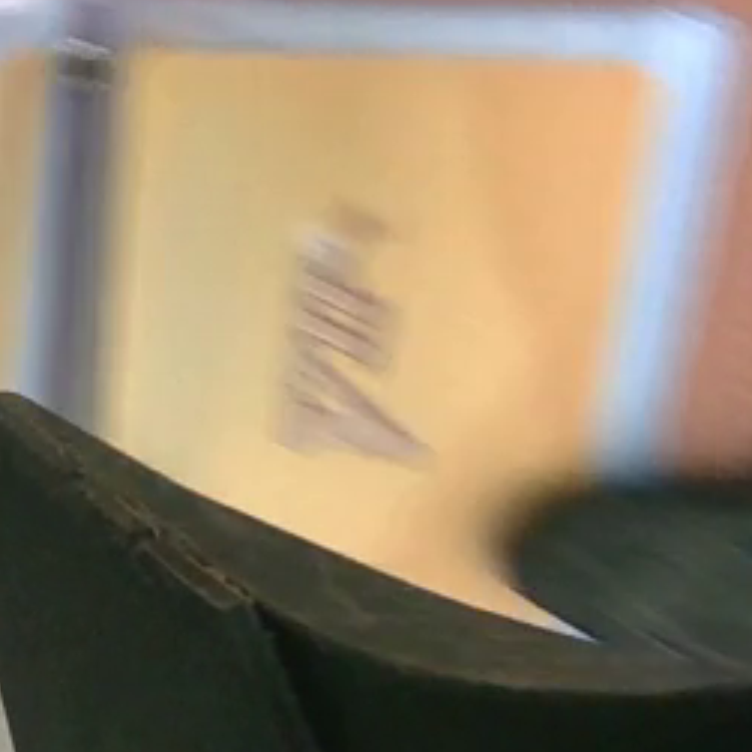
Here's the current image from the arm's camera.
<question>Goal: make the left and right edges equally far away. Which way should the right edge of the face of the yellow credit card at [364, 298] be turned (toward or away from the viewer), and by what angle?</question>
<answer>turn it 6° toward the viewer</answer>
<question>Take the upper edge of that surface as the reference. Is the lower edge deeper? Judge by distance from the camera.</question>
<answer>yes</answer>
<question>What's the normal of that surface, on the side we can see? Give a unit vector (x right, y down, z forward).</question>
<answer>(0.10, 0.39, -0.91)</answer>
